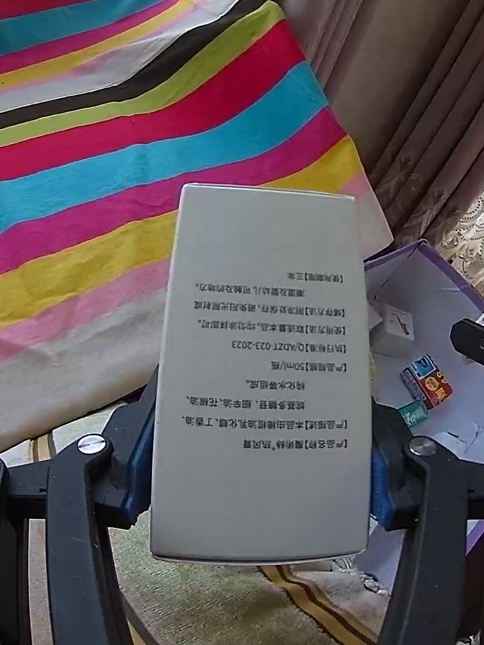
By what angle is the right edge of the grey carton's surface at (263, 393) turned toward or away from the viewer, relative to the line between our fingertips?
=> Away from the viewer by 5°.
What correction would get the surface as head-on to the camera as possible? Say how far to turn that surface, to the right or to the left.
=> Turn it to the left by 7°.
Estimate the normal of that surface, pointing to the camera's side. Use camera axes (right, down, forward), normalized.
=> (0.07, -0.25, -0.97)
